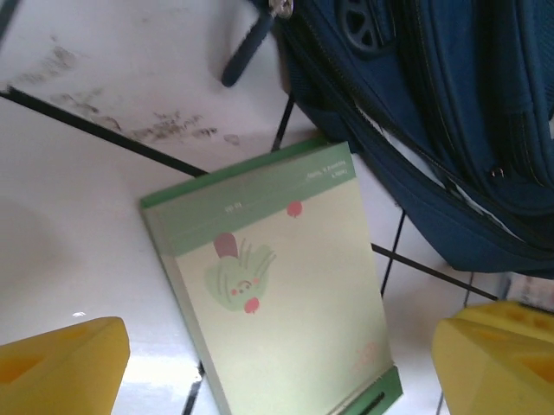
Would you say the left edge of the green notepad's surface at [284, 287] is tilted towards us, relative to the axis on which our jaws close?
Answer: Yep.
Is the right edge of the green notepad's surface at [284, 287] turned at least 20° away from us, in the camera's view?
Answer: Yep.
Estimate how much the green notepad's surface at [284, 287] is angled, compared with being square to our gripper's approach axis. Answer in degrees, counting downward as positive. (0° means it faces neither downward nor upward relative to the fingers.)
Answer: -21
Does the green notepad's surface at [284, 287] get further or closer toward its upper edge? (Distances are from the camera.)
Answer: Closer.
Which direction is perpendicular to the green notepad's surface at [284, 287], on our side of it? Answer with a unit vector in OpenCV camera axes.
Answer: (0.56, 0.07, -0.83)
